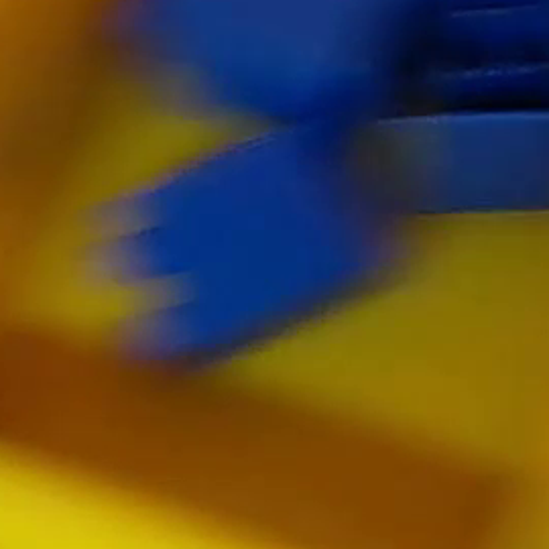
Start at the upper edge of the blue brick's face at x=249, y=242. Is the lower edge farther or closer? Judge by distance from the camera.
closer
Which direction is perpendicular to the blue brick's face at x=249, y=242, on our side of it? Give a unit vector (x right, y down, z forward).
x=-0.13, y=-0.28, z=-0.95
